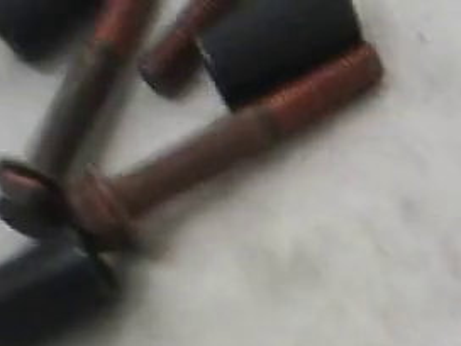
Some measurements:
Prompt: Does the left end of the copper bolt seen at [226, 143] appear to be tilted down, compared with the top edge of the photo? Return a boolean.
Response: True

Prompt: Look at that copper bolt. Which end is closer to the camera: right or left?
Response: Left.

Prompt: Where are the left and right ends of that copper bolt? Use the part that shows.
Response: [75, 222] and [380, 62]

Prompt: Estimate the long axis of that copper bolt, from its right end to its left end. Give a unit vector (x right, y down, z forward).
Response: (-0.88, 0.45, -0.15)

